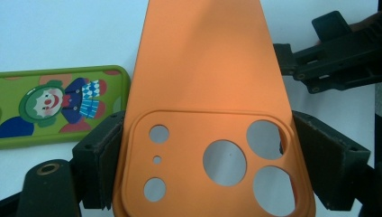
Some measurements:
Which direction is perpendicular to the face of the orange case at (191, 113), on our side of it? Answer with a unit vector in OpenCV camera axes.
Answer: [0.03, -0.41, -0.91]
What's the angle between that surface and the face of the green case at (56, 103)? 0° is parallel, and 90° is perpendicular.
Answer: 2°
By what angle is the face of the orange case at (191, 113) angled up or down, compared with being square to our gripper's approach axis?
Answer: 42° up
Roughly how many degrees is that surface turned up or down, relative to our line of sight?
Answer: 23° up
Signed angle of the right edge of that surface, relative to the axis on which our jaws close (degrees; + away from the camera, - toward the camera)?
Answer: 1
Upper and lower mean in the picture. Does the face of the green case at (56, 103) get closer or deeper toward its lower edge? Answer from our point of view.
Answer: closer
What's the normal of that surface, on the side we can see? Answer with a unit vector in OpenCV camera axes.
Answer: [0.06, -0.43, -0.90]
